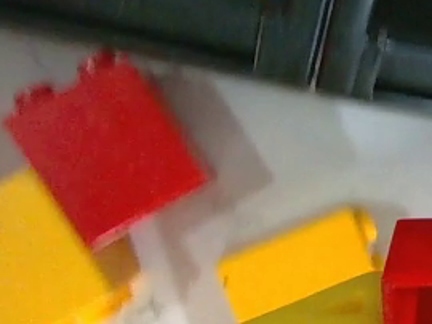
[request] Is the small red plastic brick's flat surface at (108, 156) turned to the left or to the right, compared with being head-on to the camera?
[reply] left
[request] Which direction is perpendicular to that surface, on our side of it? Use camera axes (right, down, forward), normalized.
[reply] (-0.12, 0.02, -0.99)
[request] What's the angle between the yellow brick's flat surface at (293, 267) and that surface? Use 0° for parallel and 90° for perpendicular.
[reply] 1 deg
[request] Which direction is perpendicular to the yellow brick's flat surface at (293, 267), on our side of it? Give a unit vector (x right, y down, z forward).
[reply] (-0.10, 0.01, -0.99)
